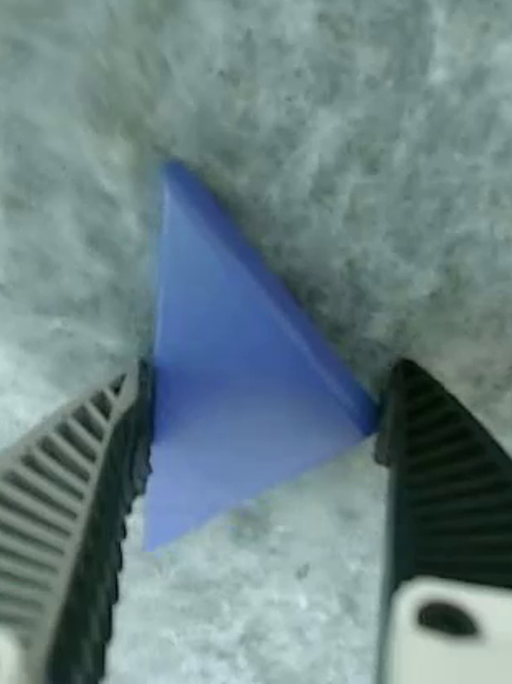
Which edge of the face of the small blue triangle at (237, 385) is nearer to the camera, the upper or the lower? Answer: The upper edge.
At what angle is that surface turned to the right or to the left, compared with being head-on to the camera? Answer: To the left by 9°.
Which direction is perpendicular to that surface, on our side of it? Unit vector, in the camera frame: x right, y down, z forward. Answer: x=-0.10, y=0.46, z=-0.88
